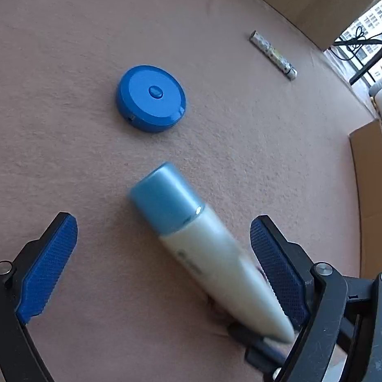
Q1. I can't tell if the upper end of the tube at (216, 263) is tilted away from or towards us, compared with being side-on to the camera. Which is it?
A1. towards

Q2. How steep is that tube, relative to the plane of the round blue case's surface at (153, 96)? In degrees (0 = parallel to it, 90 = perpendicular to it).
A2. 5 degrees

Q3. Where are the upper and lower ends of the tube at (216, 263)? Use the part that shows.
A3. (143, 178) and (292, 342)

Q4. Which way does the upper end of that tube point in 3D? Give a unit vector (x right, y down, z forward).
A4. [-0.64, -0.76, -0.11]

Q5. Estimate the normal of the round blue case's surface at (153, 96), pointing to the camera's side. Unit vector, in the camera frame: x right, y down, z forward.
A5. [0.52, -0.22, -0.82]

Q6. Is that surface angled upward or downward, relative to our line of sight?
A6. up

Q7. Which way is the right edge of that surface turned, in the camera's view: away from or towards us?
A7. away

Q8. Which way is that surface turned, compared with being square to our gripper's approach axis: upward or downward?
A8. up

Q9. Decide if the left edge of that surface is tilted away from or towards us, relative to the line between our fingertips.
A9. towards

